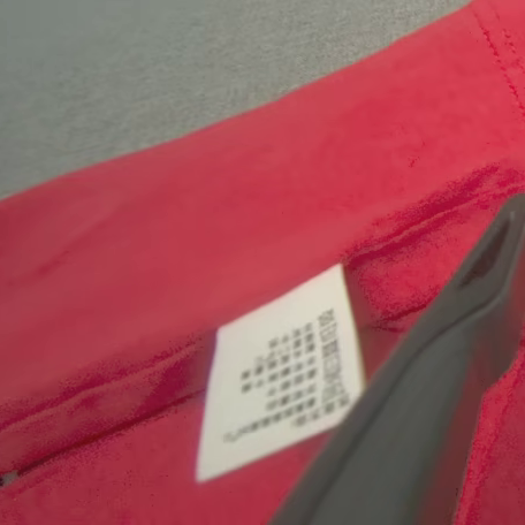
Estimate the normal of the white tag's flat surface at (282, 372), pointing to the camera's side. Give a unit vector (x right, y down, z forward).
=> (-0.55, -0.54, -0.63)
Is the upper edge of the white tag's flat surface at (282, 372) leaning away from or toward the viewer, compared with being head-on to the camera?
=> Away from the viewer
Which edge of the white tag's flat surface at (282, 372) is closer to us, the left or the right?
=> The right edge
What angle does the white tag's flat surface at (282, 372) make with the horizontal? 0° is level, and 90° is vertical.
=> 6°
